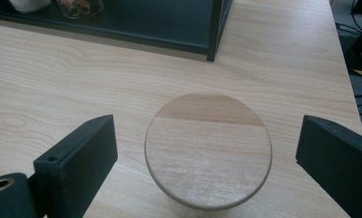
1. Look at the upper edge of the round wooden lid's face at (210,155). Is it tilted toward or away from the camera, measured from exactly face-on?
Away
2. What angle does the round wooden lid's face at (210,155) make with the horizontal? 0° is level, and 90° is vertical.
0 deg
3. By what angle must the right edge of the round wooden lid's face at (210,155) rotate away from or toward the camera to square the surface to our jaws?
Turn it away from the camera by 1 deg
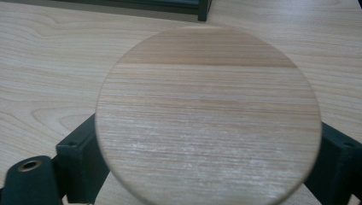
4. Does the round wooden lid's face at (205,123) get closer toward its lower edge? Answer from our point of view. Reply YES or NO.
YES
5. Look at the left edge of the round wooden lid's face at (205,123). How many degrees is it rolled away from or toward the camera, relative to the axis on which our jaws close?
Away by 3 deg
